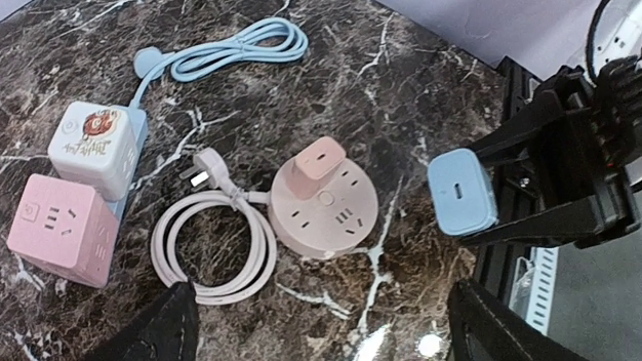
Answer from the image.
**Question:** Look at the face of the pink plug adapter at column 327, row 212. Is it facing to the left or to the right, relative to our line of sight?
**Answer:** right

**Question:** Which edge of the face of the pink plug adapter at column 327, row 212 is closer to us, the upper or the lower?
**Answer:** lower

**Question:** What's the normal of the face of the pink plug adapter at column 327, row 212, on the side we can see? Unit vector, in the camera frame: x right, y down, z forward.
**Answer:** x=0.26, y=-0.45, z=-0.85

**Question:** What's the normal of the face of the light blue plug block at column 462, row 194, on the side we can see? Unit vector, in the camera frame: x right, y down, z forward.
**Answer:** x=-0.55, y=-0.20, z=-0.81

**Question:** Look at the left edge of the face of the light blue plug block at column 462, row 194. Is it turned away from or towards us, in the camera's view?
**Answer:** away

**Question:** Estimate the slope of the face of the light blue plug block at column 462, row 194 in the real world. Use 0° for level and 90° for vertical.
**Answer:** 50 degrees

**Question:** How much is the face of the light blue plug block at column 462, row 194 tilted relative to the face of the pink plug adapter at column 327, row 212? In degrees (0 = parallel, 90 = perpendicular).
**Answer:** 50 degrees

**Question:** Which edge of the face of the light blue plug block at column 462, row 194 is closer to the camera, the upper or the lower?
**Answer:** lower

